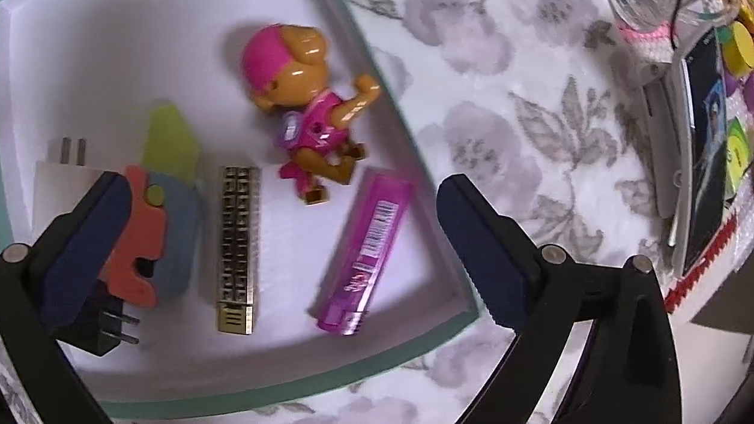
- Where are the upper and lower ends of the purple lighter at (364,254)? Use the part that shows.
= (390,171) and (332,334)
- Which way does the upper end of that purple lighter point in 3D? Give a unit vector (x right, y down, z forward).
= (0.28, -0.96, -0.01)
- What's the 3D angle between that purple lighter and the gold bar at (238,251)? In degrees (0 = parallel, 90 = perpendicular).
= 16°.
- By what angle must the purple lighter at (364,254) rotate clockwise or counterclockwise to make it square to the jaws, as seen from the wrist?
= Turn it CCW by 22°.
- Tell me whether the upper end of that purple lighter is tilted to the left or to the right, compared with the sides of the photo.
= Right.
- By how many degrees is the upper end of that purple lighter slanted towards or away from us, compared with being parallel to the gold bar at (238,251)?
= Away by 1°.
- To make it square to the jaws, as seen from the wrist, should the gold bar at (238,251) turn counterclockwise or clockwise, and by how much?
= Turn it CCW by 4°.
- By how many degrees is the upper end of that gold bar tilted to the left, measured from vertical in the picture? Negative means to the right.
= -3
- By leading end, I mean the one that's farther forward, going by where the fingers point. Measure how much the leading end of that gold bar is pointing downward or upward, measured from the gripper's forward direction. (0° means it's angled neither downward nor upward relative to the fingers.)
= Up by 55°.
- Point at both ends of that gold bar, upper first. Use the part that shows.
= (243,166) and (234,334)
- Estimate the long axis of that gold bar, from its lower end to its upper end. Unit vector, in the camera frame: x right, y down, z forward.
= (0.01, -1.00, -0.04)
